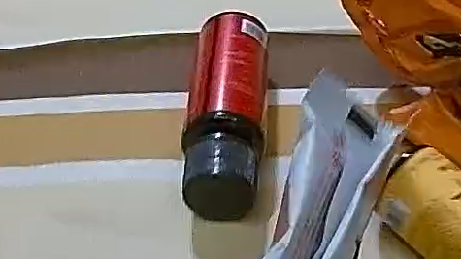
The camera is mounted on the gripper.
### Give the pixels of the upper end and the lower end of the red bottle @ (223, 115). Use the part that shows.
(232, 11) and (216, 220)

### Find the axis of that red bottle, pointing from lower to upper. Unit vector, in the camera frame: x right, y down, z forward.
[0.05, -0.74, 0.67]

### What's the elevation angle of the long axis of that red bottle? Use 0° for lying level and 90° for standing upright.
5 deg

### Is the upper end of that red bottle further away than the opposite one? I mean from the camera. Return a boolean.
true

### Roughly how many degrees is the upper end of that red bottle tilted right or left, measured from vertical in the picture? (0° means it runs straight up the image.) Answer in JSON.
{"direction": "right", "degrees": 5}

